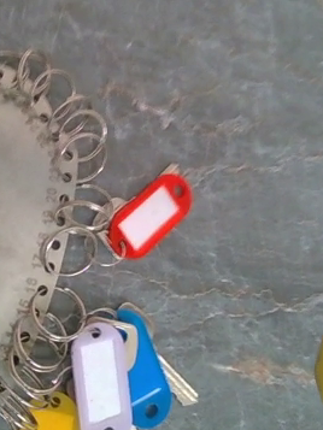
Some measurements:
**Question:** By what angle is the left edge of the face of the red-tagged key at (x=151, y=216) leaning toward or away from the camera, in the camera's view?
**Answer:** Toward by 30°.

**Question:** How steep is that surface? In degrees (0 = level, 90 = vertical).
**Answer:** 4°.

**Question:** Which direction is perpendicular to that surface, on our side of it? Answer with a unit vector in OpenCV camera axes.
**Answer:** x=0.51, y=-0.13, z=-0.85

